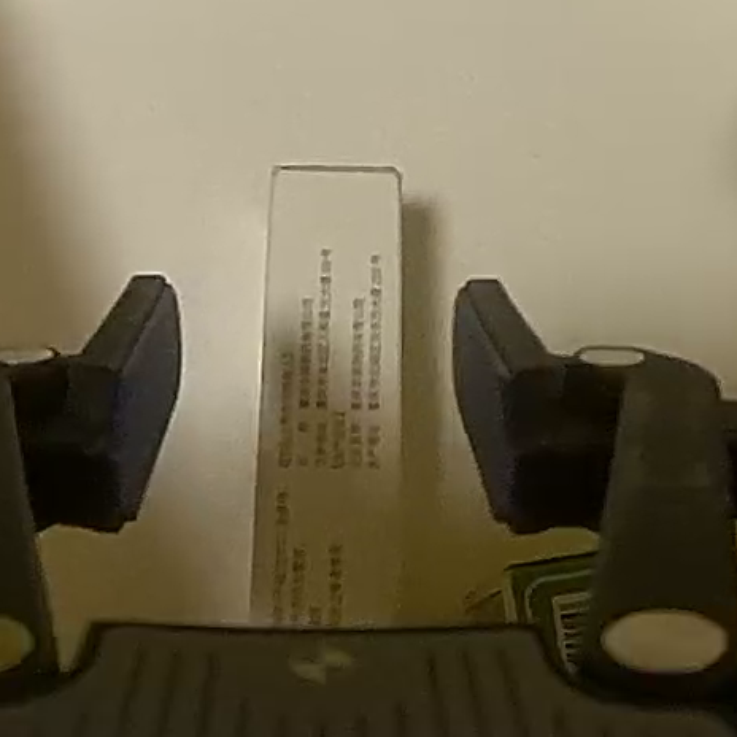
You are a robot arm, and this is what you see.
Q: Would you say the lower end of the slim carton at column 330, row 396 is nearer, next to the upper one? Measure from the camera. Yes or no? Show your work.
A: Ends: lower column 324, row 625; upper column 335, row 165
Axis, upper to lower (right, down, forward): [-0.01, 0.96, -0.29]
Result: yes
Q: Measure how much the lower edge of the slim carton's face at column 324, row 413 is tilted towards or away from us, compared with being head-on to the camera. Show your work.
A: Normal (right, down, forward): [0.08, -0.28, -0.96]
Result: towards by 14°
